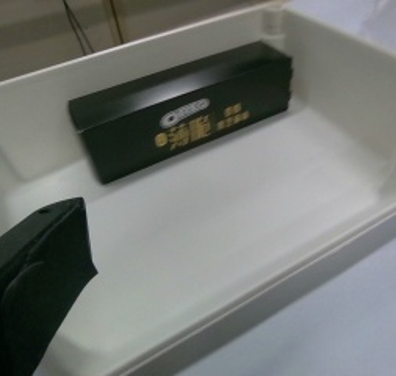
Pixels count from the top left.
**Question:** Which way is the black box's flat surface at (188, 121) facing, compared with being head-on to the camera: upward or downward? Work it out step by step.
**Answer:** Normal (right, down, forward): x=0.43, y=0.59, z=-0.69
Result: down

